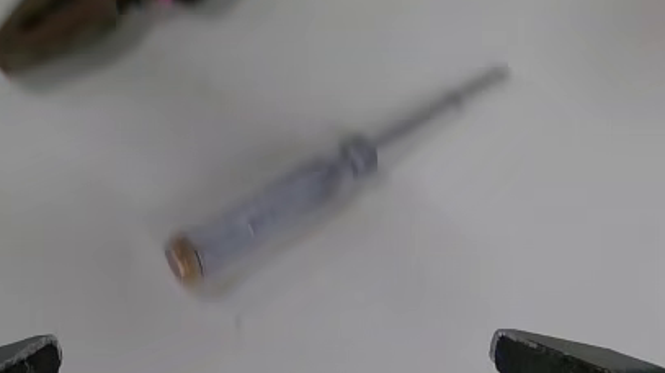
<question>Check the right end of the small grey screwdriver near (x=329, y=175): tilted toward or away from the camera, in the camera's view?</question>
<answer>Away from the camera</answer>
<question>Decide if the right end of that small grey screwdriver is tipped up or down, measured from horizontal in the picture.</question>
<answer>Up</answer>
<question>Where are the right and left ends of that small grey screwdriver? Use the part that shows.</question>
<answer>(x=505, y=65) and (x=173, y=272)</answer>
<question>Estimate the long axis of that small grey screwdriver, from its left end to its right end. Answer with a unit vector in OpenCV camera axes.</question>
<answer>[0.72, -0.45, 0.54]</answer>
